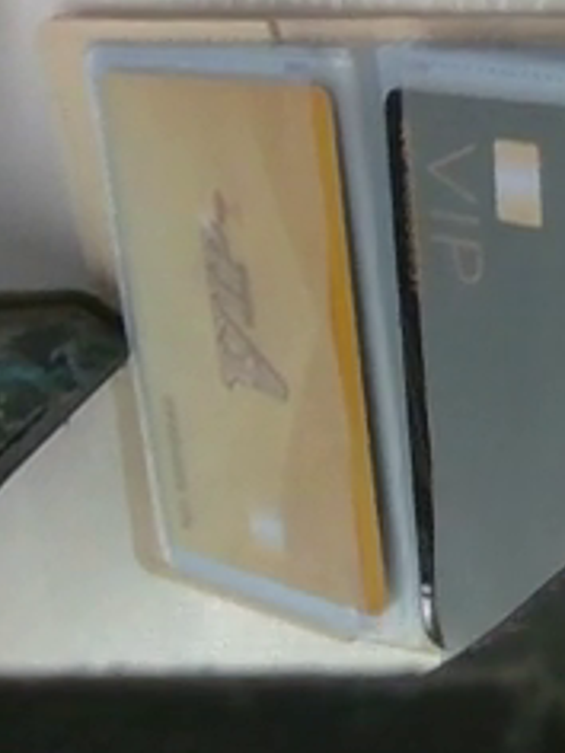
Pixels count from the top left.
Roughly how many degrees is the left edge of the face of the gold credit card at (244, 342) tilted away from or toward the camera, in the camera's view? 55 deg away from the camera
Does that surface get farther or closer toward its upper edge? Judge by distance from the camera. Closer
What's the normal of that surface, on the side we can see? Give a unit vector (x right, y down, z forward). (-0.78, 0.26, -0.57)
